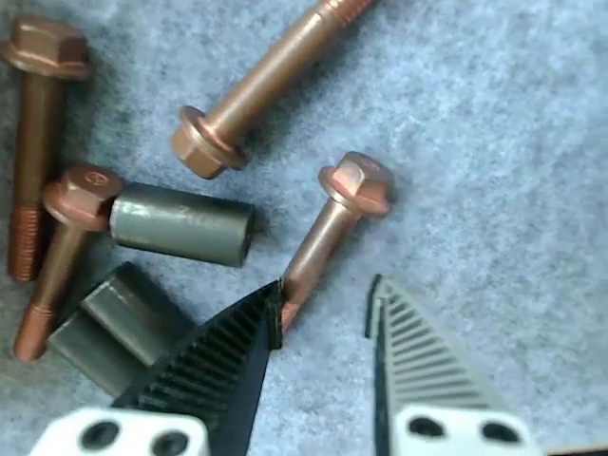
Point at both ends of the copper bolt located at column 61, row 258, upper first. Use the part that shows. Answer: column 97, row 166 and column 23, row 360
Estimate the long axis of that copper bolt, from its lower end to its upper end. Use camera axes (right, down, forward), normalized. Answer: x=0.53, y=-0.69, z=-0.49
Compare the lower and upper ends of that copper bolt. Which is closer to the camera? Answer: Upper
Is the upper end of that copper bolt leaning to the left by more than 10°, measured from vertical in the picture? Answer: No
